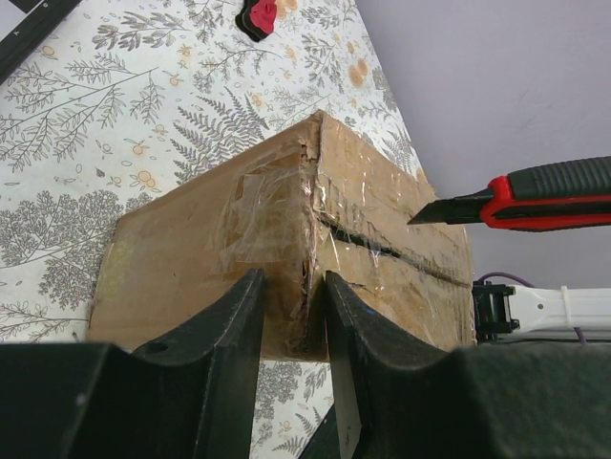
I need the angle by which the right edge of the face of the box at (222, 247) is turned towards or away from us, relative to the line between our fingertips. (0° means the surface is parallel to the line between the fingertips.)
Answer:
towards us by 42°
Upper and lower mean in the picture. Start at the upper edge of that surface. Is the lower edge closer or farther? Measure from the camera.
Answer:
closer
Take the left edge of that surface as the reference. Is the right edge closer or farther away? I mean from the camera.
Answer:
closer
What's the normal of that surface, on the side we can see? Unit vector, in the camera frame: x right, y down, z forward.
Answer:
(-0.66, -0.32, -0.68)
